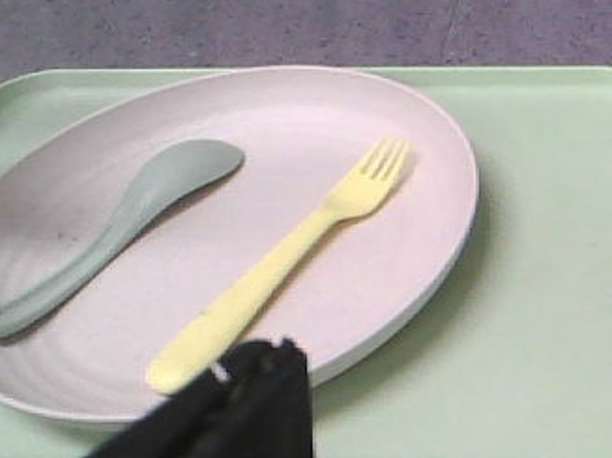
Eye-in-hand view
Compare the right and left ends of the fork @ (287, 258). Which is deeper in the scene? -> right
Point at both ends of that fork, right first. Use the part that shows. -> (406, 142) and (152, 387)
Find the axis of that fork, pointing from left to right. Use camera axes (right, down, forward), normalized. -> [0.62, -0.62, 0.48]
